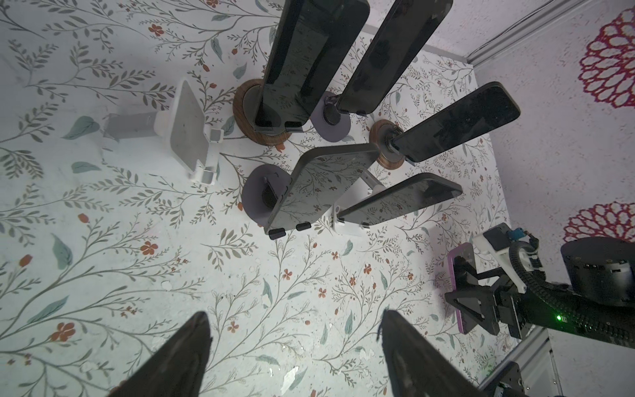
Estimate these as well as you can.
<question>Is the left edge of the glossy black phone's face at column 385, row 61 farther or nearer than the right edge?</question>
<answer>Nearer.</answer>
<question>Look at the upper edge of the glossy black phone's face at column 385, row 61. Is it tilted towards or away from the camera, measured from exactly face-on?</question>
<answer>Towards the camera.</answer>
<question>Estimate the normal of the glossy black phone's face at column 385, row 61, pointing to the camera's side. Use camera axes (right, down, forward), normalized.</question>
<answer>(0.31, 0.87, -0.40)</answer>
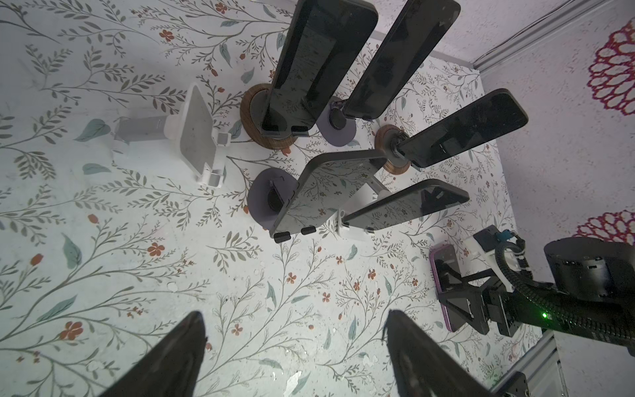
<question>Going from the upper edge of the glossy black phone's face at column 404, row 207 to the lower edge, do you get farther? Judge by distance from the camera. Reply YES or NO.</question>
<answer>YES</answer>
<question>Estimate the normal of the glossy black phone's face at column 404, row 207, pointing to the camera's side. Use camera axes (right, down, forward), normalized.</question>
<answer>(-0.01, 0.92, -0.40)</answer>
